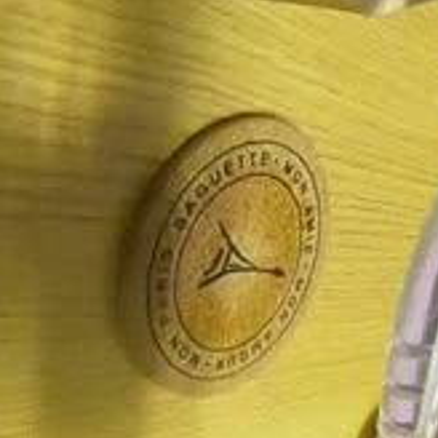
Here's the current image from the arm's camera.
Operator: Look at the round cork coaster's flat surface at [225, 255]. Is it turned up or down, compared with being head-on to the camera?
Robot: down
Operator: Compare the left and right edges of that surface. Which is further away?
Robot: the right edge
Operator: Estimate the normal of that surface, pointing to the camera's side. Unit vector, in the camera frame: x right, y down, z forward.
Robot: (0.74, 0.17, -0.65)
